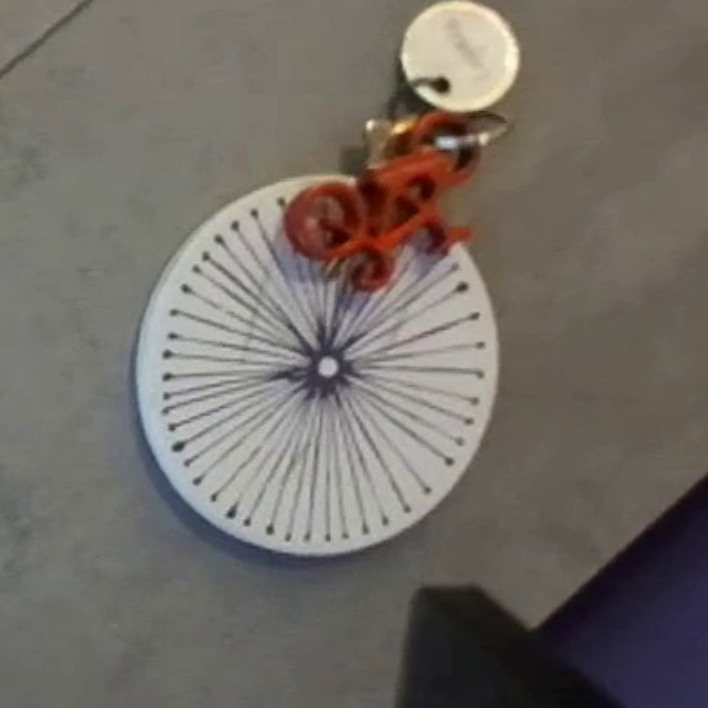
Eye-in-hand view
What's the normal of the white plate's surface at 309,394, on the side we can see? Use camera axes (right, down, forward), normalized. (0.46, -0.01, -0.89)
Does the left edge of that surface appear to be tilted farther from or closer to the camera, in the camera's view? Closer
